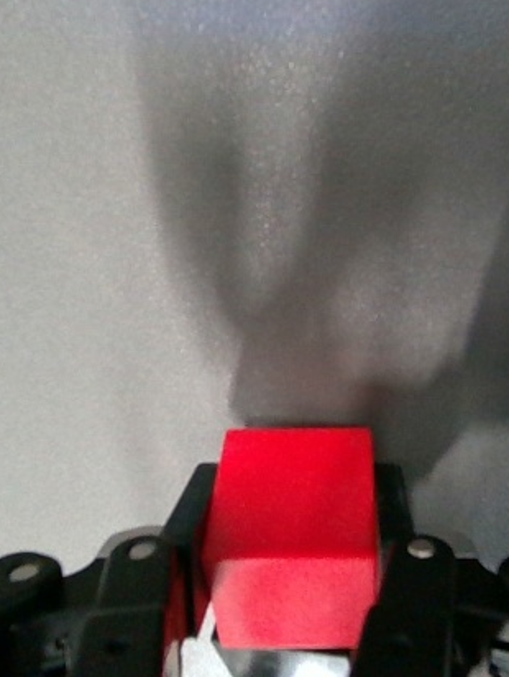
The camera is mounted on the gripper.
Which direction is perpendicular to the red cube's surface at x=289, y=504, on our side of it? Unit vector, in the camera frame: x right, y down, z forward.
x=-0.11, y=-0.75, z=-0.66
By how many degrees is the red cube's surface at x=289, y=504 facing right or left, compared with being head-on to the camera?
5° left
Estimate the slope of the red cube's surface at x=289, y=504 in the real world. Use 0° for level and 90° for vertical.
87°
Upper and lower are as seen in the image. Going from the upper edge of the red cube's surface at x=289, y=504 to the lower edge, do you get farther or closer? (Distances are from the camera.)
Closer
